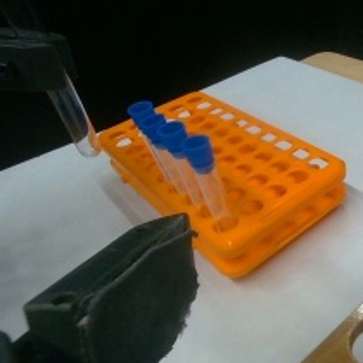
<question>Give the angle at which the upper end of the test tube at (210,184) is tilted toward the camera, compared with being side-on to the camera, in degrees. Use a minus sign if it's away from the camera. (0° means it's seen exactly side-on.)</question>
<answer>42</answer>
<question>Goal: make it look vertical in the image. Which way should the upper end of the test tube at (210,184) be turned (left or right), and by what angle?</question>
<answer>Turn it right by 21 deg.</answer>
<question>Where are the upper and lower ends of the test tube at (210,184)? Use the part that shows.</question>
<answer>(192,136) and (227,229)</answer>
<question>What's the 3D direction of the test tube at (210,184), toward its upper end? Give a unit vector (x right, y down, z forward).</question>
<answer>(-0.29, -0.71, -0.64)</answer>
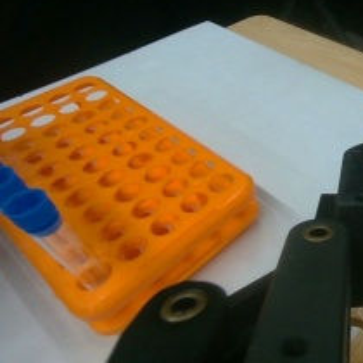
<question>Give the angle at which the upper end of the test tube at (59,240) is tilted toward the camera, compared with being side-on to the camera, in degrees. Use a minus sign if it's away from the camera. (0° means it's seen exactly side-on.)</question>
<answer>47</answer>
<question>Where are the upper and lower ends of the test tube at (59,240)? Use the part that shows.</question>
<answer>(15,193) and (100,283)</answer>
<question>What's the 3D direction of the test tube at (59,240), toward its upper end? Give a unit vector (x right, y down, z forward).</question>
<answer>(-0.25, -0.65, -0.72)</answer>
